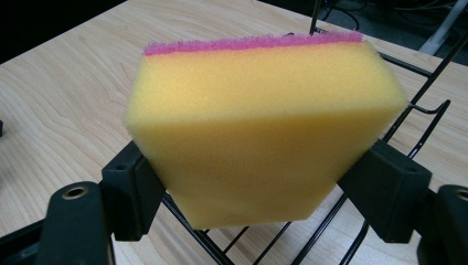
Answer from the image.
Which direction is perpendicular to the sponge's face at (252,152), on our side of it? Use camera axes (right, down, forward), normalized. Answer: (0.06, 0.82, -0.56)
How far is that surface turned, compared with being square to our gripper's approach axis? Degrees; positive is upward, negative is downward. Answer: -38
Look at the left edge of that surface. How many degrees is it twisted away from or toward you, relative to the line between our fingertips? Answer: toward by 3°
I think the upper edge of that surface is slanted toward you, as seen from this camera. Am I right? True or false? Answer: true
